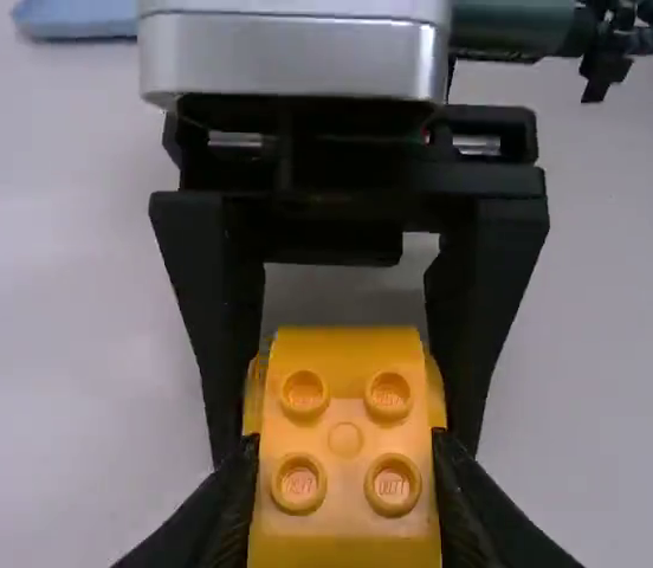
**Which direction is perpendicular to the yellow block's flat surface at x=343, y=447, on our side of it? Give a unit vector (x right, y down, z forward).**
[-0.05, -0.56, -0.83]

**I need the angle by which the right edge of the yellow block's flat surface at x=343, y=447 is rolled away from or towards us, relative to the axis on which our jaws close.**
towards us by 1°

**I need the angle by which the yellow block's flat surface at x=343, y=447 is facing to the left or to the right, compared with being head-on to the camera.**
to the left by 1°

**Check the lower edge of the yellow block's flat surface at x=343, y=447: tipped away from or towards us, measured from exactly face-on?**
towards us

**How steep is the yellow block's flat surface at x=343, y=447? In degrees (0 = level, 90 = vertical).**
7°

